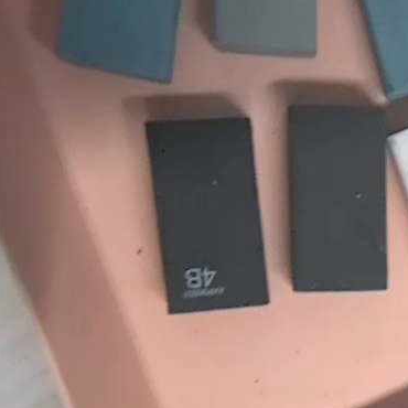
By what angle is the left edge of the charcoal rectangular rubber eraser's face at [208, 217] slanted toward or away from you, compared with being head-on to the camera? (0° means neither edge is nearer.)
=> away by 5°
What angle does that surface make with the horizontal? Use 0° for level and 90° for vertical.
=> 1°
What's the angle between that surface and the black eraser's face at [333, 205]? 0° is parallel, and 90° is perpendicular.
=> 2°
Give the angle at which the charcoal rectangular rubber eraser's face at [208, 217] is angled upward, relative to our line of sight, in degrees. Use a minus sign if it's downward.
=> -3
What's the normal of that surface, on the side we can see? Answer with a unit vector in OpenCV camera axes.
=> x=-0.10, y=0.04, z=-0.99
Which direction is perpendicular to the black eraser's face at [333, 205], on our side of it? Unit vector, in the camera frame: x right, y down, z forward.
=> x=-0.13, y=0.02, z=-0.99
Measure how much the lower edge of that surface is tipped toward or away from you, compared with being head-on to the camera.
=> away by 1°
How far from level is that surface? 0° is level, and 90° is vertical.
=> 3°
